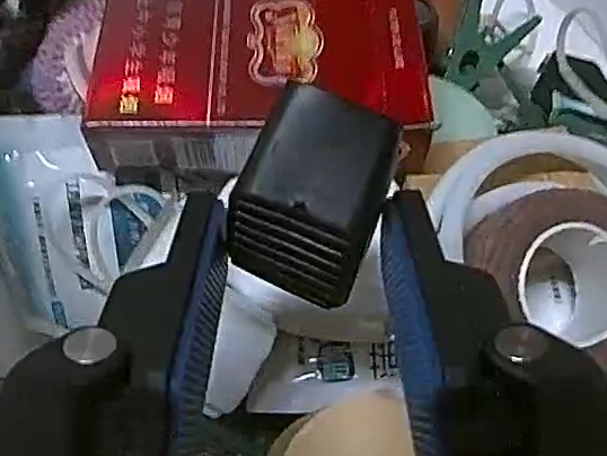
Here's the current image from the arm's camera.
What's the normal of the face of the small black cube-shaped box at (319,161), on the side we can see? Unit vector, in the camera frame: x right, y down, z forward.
[0.05, -0.36, -0.93]
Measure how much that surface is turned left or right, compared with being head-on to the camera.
right by 4 degrees
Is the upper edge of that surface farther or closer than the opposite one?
farther
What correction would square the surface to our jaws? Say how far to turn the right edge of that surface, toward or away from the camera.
turn it toward the camera by 2 degrees
